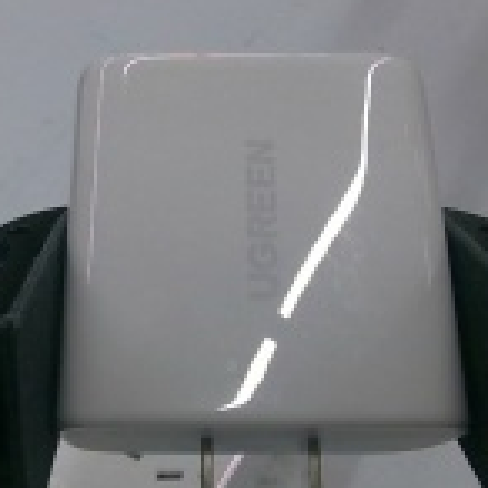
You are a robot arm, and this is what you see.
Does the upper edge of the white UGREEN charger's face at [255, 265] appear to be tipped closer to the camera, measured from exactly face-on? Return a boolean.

false

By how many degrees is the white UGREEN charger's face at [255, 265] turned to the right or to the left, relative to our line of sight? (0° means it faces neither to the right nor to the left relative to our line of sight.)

right by 4 degrees

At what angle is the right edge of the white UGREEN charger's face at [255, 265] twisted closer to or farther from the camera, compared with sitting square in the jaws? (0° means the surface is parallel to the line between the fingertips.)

closer by 2 degrees

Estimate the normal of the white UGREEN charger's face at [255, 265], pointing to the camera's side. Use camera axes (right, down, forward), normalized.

[0.05, -0.34, -0.94]

